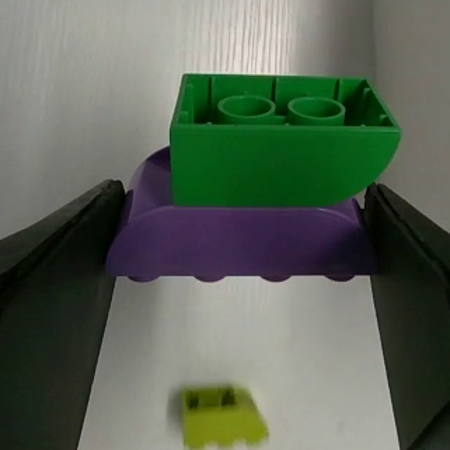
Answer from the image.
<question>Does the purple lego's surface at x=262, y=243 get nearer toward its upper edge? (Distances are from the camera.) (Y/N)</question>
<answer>Y</answer>
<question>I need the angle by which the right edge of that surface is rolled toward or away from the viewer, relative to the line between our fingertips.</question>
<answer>8 degrees away from the viewer</answer>
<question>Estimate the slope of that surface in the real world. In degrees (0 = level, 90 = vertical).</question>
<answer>15 degrees</answer>
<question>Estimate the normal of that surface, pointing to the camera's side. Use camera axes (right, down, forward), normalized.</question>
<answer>[0.06, 0.38, -0.92]</answer>
